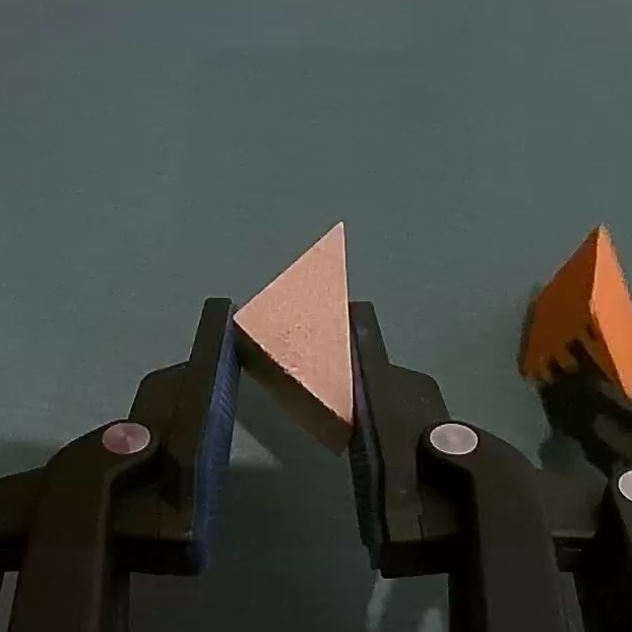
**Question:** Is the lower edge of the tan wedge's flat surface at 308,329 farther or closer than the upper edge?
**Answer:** closer

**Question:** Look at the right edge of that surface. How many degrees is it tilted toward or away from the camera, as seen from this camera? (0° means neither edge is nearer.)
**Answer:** 0 degrees

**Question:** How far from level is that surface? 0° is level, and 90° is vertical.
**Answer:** 10 degrees

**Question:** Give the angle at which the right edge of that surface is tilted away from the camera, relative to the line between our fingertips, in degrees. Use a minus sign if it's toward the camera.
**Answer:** -3

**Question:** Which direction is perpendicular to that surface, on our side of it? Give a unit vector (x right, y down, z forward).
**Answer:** x=0.01, y=-0.45, z=-0.89

